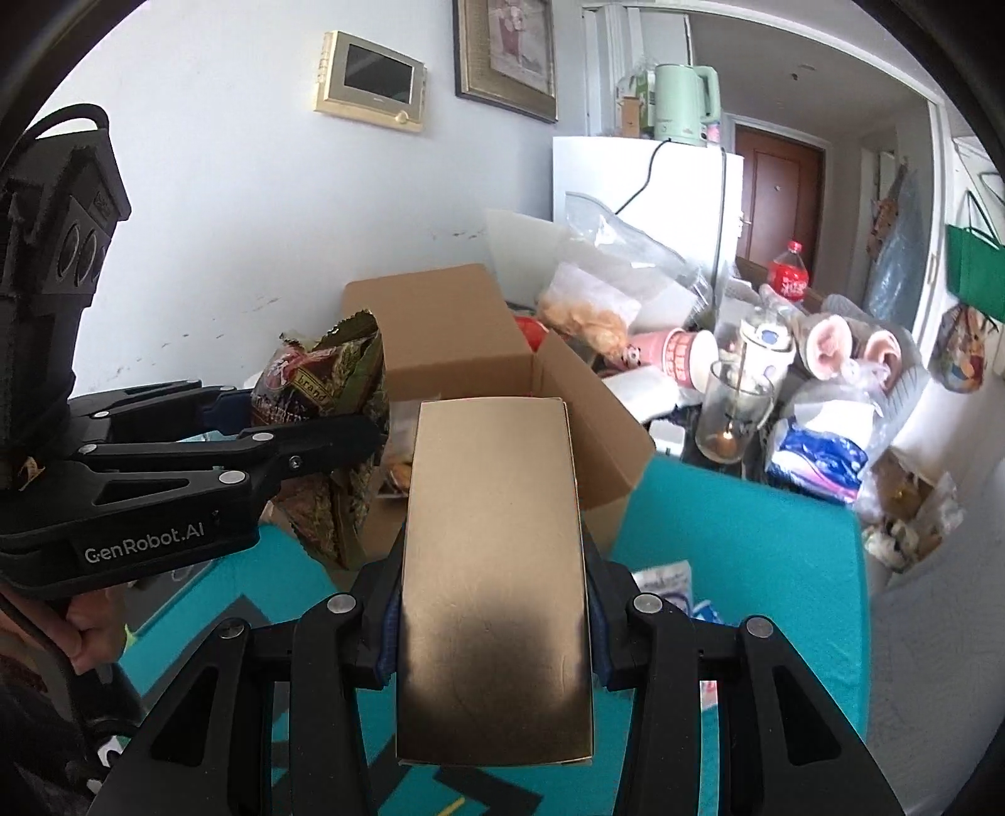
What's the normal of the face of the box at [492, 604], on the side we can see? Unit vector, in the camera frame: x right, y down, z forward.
(-0.01, -0.59, -0.81)

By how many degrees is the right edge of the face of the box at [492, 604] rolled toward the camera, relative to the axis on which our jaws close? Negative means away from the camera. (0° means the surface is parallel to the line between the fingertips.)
1

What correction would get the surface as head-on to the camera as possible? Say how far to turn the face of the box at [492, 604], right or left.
Turn it right by 2 deg

